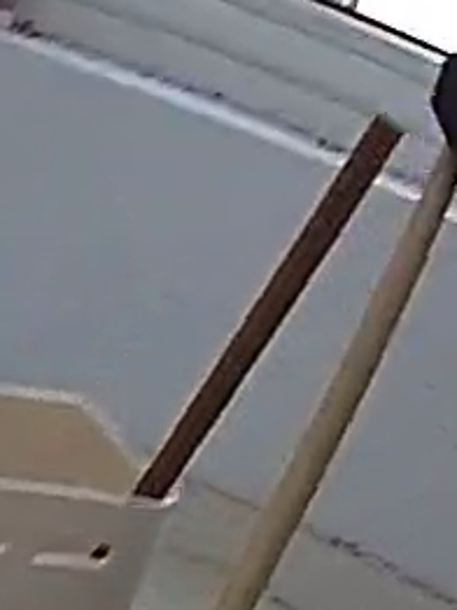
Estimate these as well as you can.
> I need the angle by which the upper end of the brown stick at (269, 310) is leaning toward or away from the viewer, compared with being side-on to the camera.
toward the viewer by 6°
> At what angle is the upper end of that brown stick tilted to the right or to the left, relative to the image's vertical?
to the right by 33°
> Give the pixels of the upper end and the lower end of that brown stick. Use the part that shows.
(390, 119) and (142, 499)
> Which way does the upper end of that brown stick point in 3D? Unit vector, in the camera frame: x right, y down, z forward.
[0.56, -0.82, -0.12]
